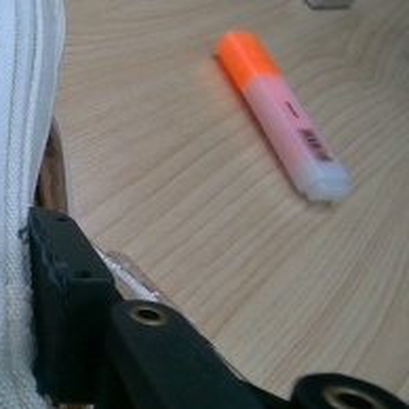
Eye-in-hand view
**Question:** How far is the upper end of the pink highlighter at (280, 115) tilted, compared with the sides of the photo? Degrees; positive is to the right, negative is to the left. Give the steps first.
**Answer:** Ends: upper (229, 30); lower (333, 201)
Result: -31

